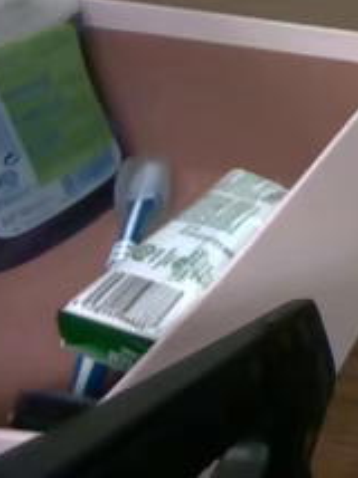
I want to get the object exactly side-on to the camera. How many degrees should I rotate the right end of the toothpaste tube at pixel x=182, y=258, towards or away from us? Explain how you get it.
Ends: right x=269, y=177; left x=79, y=354
Axis, left to right (right, down, forward): x=0.58, y=-0.62, z=0.53
Result: turn it 32° towards us
